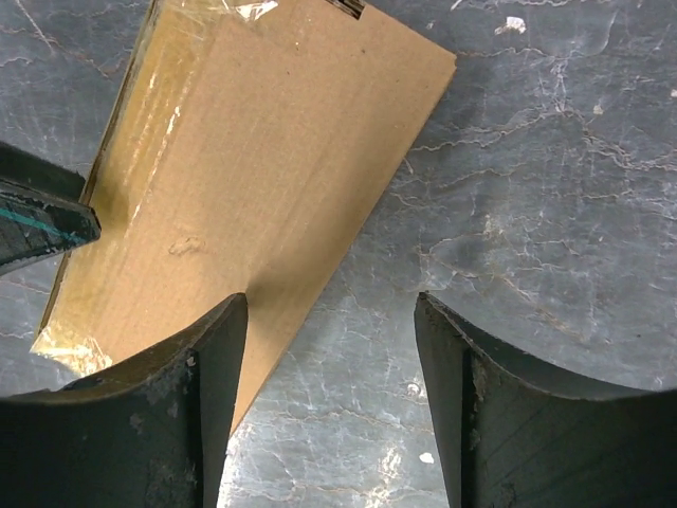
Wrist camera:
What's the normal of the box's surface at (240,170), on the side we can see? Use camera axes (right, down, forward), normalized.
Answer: [-0.18, 0.27, -0.95]
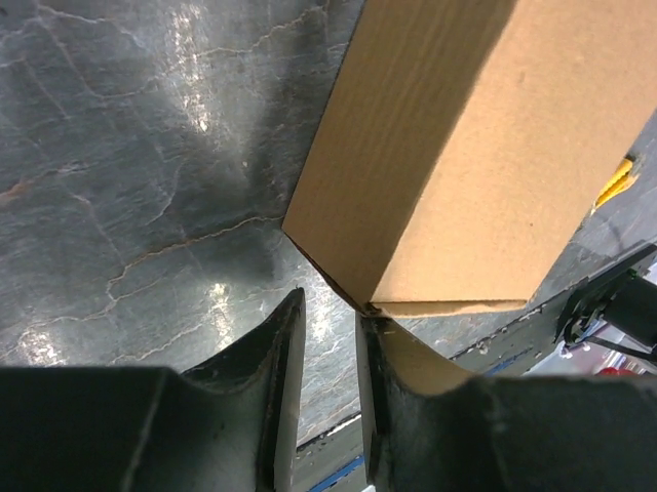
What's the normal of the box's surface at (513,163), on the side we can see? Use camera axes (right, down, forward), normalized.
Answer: [0.49, 0.46, -0.74]
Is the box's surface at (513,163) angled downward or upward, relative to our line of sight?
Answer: downward
